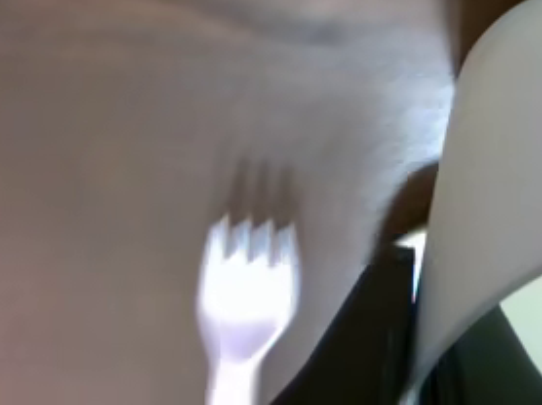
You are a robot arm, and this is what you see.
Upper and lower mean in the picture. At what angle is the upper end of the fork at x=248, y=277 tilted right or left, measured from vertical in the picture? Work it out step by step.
Ends: upper x=263, y=164; lower x=231, y=404
Result: right by 8 deg
